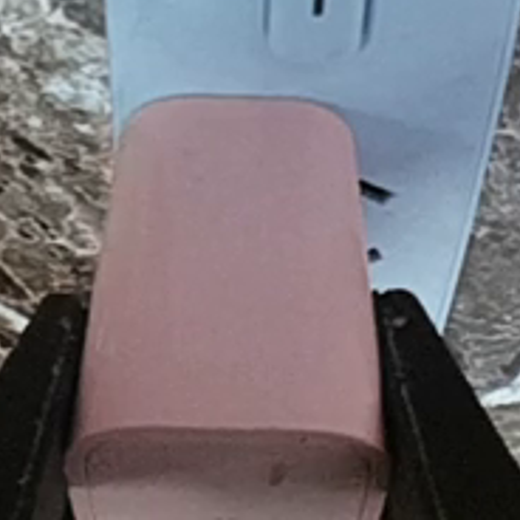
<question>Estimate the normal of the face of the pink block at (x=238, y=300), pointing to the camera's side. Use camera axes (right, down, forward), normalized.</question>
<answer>(0.05, -0.58, -0.81)</answer>
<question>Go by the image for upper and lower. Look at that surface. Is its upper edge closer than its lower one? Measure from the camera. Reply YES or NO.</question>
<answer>NO</answer>
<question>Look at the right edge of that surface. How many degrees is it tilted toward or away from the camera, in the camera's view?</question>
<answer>3 degrees away</answer>
